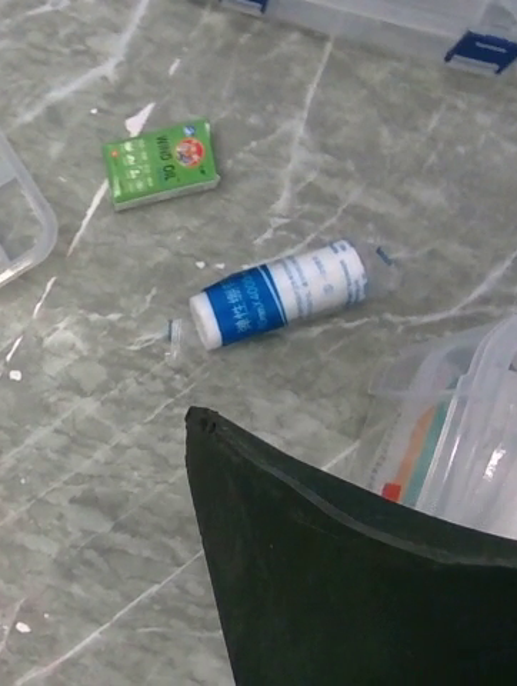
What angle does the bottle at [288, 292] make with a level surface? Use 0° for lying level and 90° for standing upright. 3°
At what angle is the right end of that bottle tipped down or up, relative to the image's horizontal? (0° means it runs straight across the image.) Up by 19°
